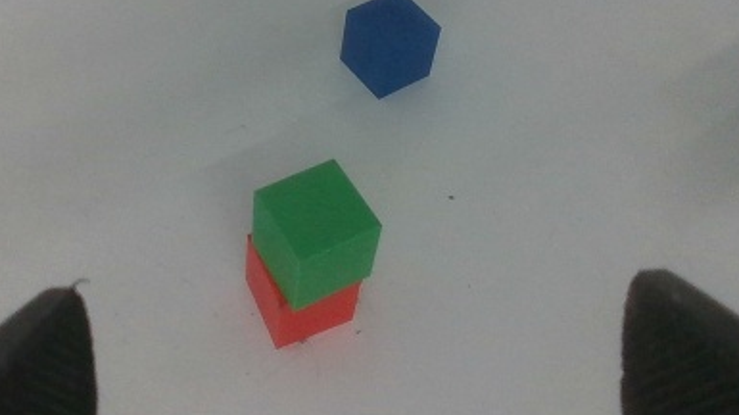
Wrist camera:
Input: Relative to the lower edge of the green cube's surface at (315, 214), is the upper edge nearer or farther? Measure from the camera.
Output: Farther.
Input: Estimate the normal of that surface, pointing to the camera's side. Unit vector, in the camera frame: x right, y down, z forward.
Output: x=0.11, y=-0.50, z=-0.86
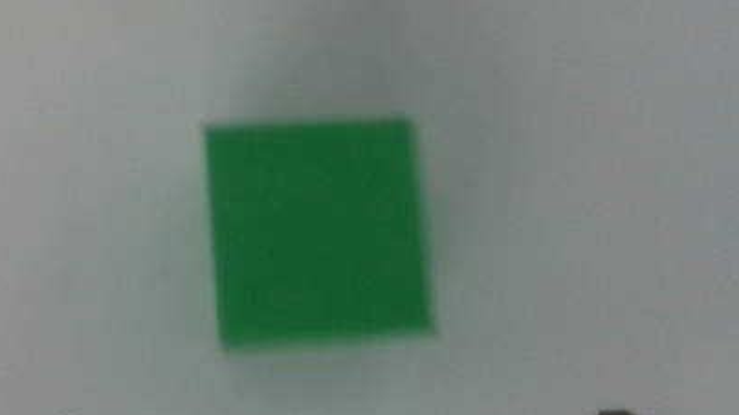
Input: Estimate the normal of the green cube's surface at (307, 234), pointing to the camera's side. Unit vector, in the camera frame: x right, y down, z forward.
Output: x=0.14, y=-0.13, z=-0.98
